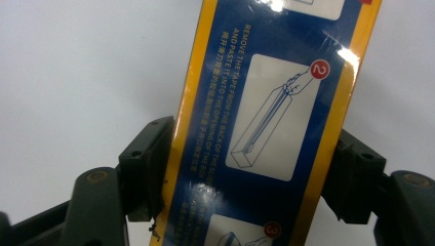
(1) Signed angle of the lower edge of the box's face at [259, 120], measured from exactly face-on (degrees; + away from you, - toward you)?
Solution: 7
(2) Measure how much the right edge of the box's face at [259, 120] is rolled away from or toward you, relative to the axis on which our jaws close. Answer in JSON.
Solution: {"direction": "toward", "degrees": 4}
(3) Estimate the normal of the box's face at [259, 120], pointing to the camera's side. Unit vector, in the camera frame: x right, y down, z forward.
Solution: x=-0.07, y=0.12, z=-0.99
